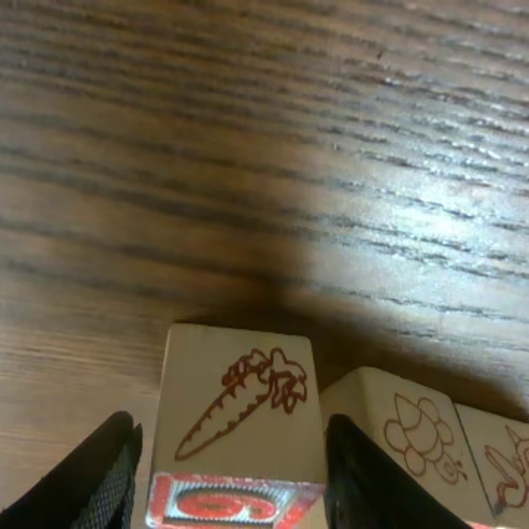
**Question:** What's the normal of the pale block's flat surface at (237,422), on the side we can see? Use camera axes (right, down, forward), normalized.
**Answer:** x=0.22, y=-0.65, z=-0.73

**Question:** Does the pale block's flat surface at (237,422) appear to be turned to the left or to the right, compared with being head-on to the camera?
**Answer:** to the right

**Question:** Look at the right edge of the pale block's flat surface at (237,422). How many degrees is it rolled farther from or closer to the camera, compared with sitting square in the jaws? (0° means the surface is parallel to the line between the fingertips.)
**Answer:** 10 degrees farther from the camera

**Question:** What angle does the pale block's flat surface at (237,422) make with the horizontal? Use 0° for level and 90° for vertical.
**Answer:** 86 degrees

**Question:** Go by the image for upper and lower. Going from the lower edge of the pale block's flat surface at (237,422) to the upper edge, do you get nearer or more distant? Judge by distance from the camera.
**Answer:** more distant

